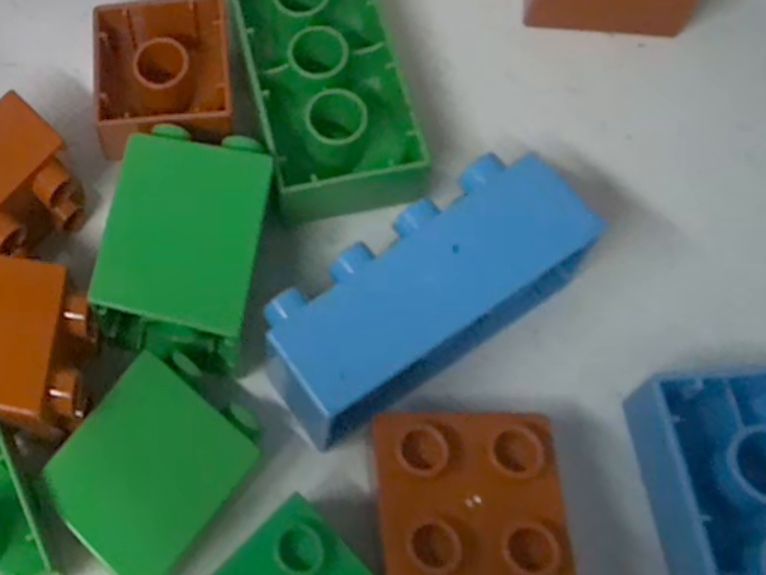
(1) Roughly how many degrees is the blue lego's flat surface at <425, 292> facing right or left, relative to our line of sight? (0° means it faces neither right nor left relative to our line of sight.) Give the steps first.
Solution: Normal (right, down, forward): [0.08, -0.33, -0.94]
Result: right by 7°
